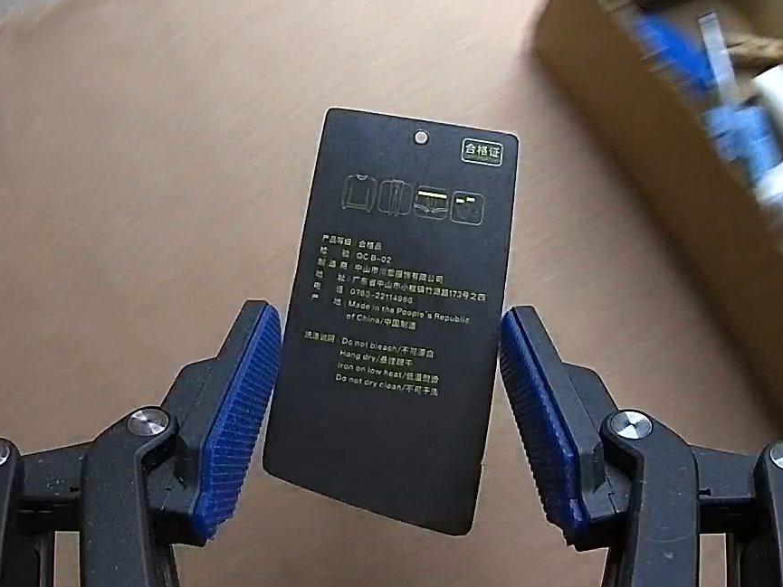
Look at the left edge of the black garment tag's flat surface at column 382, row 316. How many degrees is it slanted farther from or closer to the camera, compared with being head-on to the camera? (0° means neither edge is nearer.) Farther by 5 deg.
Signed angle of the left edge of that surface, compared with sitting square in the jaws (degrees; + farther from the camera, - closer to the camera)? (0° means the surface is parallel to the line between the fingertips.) 5
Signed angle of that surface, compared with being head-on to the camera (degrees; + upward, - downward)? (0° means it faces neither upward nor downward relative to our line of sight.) 9
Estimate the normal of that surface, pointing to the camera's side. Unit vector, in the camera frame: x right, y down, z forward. x=-0.06, y=-0.20, z=-0.98
